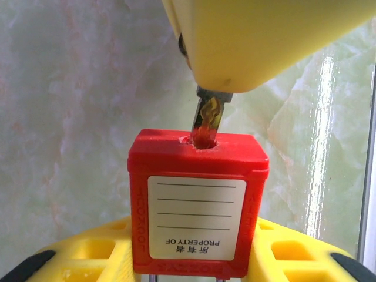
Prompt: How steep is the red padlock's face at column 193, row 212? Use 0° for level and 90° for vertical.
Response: 27°

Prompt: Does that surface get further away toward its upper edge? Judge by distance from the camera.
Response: no

